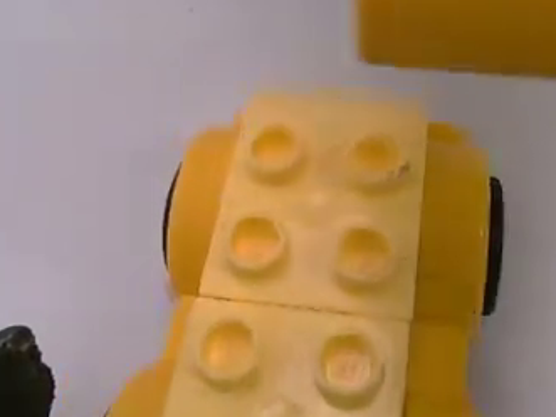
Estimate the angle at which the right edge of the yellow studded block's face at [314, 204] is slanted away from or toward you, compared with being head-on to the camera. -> toward by 5°
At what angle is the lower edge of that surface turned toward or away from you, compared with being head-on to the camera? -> toward by 29°
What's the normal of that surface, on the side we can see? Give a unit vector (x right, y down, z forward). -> [-0.13, -0.48, -0.87]
